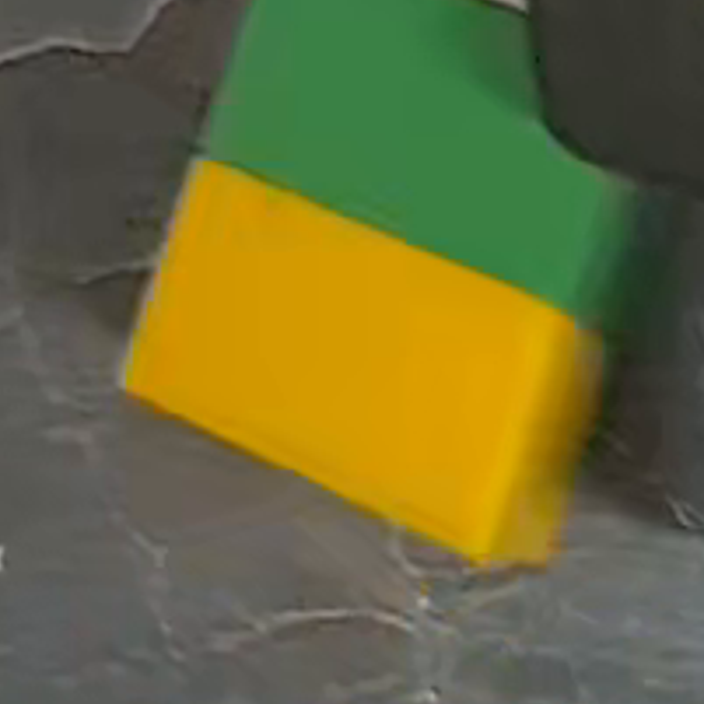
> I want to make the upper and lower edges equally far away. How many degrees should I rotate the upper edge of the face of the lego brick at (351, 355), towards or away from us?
turn it towards us by 3°
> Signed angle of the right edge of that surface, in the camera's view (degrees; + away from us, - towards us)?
1
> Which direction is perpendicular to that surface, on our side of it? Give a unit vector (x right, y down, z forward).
(0.01, -0.06, -1.00)
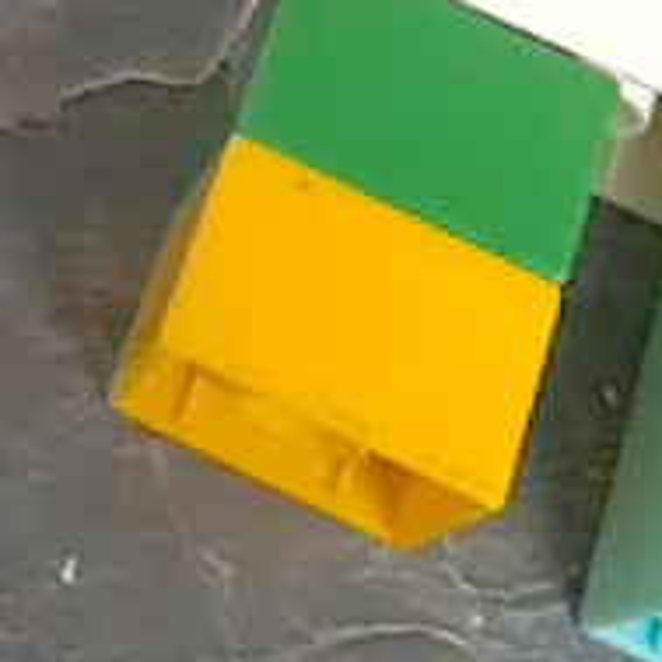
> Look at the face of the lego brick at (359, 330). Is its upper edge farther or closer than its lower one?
farther
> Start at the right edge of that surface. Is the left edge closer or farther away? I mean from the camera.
closer
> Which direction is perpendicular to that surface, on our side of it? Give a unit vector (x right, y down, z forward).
(0.22, -0.17, -0.96)
